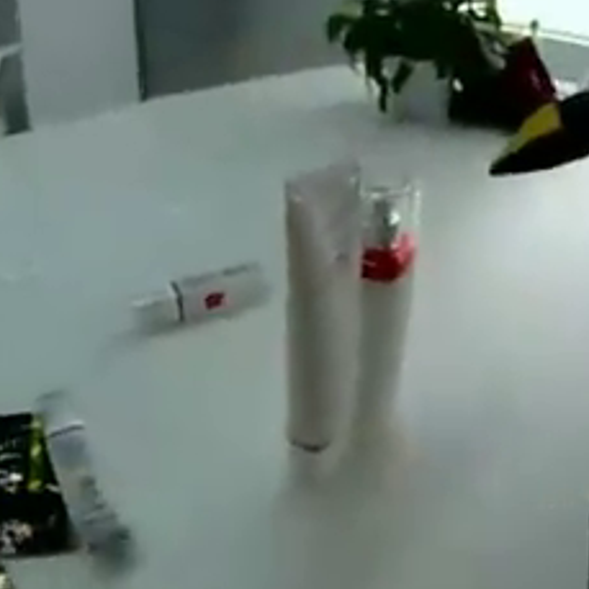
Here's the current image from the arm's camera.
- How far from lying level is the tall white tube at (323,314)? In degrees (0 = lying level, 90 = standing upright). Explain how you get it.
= Ends: lower (319,462); upper (323,165)
Axis, upper to lower (right, down, forward): x=0.02, y=0.86, z=0.51
Up: x=0.01, y=-0.85, z=-0.53
Result: 88 deg.
